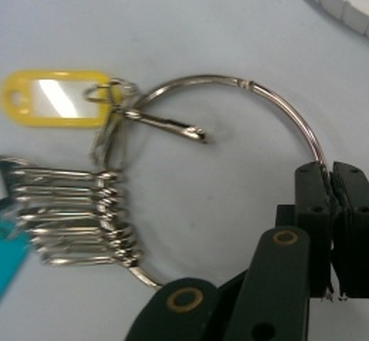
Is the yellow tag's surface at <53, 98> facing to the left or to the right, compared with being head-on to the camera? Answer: Left
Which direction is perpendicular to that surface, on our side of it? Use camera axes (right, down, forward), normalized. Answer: (-0.40, 0.07, -0.92)
